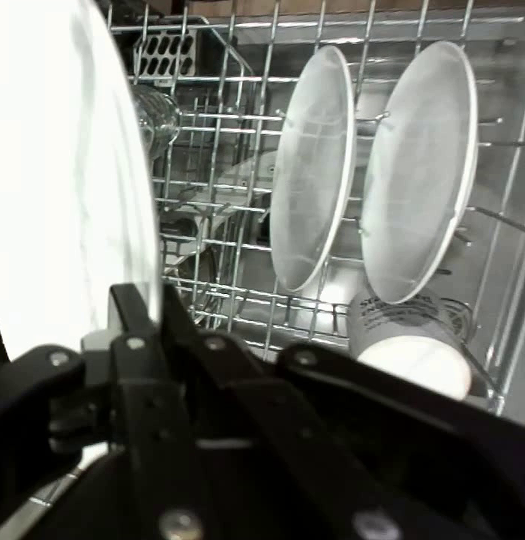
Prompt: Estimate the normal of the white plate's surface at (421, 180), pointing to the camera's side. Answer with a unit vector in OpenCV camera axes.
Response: [-0.98, -0.12, -0.16]

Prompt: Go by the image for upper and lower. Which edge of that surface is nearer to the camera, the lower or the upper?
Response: Lower

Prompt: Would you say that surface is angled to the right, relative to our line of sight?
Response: No

